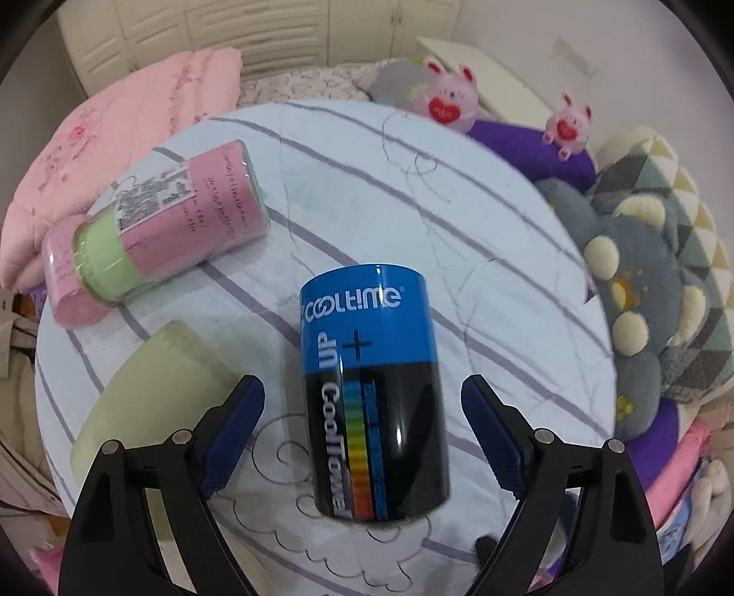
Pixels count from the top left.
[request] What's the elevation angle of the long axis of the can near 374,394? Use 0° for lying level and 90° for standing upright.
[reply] 1°
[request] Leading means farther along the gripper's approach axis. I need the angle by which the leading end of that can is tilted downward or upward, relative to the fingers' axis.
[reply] 56° upward
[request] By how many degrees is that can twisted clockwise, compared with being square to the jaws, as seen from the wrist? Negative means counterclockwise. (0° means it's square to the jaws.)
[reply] -5
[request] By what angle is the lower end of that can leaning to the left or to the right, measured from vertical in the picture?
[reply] 4° to the right
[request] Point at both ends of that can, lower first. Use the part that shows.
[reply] 383,522 and 363,264
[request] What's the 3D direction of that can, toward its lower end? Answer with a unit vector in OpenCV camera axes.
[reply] [0.08, 0.94, -0.33]
